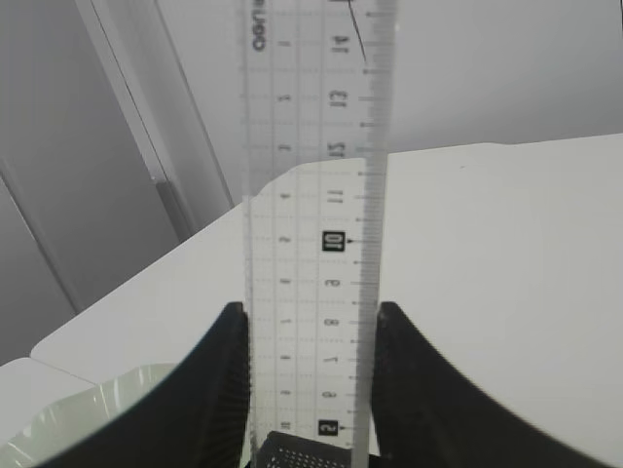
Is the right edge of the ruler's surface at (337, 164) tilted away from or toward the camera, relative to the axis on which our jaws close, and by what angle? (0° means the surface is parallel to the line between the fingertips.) toward the camera by 5°
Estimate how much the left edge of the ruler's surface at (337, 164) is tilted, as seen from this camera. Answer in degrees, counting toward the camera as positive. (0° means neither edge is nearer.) -1
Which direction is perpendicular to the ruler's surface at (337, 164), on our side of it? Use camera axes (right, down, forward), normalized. [-0.07, 0.27, -0.96]
